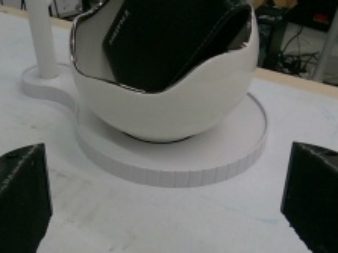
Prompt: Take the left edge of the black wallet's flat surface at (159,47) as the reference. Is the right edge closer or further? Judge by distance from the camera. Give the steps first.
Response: Normal (right, down, forward): x=-0.75, y=-0.10, z=-0.66
Result: closer

